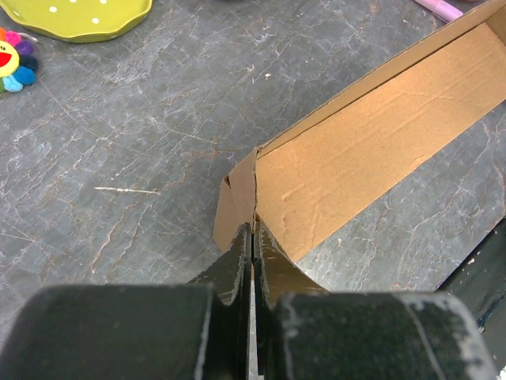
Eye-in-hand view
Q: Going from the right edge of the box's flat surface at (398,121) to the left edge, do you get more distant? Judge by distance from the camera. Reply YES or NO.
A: NO
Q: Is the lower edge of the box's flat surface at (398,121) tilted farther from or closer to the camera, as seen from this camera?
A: Closer to the camera.
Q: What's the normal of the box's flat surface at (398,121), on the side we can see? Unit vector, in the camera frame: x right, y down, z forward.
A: [0.14, -0.28, -0.95]
